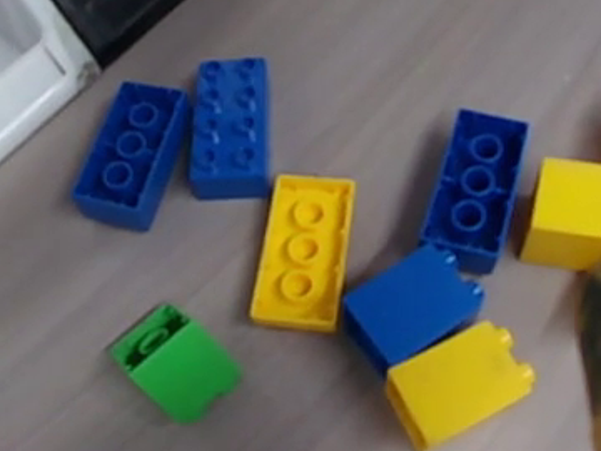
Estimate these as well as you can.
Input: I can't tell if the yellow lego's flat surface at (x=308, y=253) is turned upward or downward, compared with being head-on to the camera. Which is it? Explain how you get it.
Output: Normal (right, down, forward): x=-0.09, y=-0.46, z=-0.88
Result: Up.
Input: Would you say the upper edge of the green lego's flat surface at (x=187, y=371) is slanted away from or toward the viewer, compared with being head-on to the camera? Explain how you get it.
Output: Normal (right, down, forward): x=0.49, y=0.11, z=-0.86
Result: Toward.
